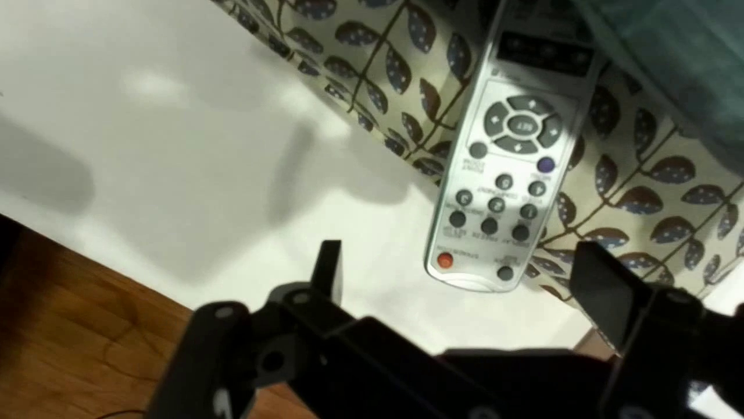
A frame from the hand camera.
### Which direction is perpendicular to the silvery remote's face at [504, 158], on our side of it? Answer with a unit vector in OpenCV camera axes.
[-0.10, 0.36, -0.93]

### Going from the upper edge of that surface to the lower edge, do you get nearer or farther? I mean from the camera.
farther

